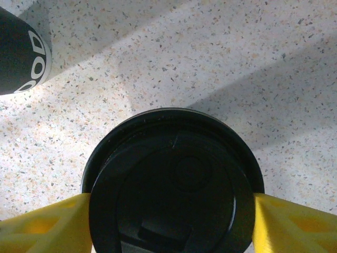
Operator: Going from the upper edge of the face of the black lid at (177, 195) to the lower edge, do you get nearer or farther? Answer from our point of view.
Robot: farther
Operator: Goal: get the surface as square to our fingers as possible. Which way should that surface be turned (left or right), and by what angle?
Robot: turn it left by 1 degree
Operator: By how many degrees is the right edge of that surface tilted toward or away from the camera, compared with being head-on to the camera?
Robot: away by 3 degrees
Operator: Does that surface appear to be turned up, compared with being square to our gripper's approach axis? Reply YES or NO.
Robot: YES
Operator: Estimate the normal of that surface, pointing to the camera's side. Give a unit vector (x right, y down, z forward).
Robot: [0.01, 0.11, -0.99]
